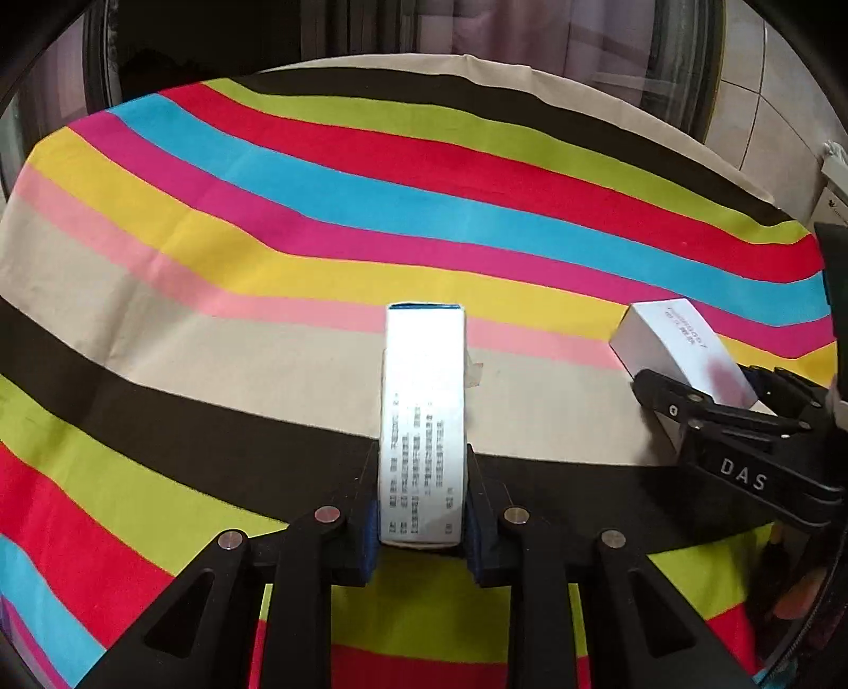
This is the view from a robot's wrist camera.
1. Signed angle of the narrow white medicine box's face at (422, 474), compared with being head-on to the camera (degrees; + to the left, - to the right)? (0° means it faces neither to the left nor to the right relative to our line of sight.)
0
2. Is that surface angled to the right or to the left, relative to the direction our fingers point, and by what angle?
1° to the left
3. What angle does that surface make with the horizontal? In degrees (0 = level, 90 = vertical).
20°
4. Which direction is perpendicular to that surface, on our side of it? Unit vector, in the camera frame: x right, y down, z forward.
[0.01, -0.36, -0.93]
